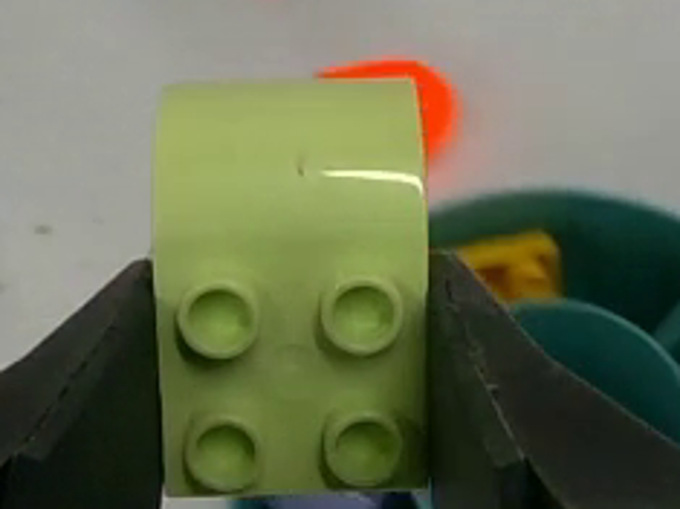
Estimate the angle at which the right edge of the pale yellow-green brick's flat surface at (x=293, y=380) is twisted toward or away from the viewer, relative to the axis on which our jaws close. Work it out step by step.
Normal (right, down, forward): x=0.03, y=0.14, z=-0.99
Line between the fingertips: x=1.00, y=-0.01, z=-0.01
Result: Away from the viewer by 2°
